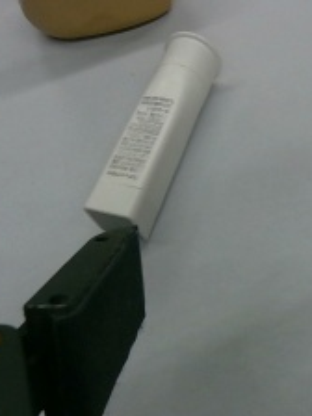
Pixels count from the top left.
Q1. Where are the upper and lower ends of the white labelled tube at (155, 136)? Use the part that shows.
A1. (203, 38) and (110, 230)

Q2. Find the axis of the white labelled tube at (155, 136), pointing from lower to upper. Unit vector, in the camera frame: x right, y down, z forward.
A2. (0.37, -0.86, 0.36)

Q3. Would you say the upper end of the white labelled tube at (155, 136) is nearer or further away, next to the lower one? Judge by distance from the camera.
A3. further away

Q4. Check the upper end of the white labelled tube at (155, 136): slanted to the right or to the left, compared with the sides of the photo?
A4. to the right

